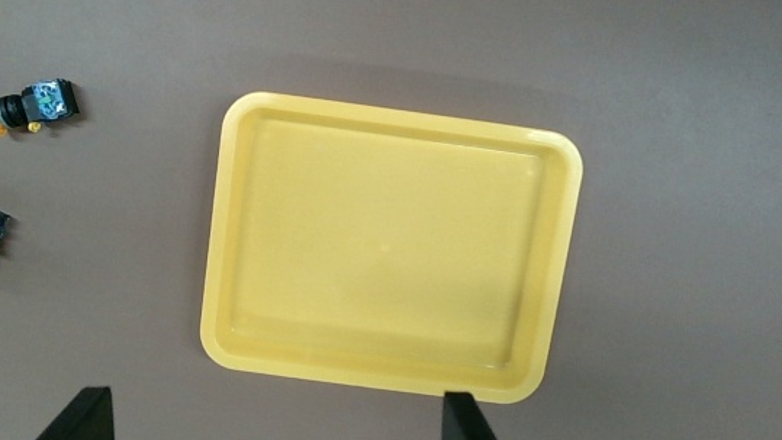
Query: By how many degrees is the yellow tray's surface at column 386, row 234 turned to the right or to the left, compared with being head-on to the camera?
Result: Right by 6°.
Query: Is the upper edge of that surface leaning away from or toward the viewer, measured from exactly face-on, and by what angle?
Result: Toward by 11°.
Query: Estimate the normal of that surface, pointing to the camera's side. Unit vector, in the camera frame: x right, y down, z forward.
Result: x=0.11, y=0.16, z=-0.98
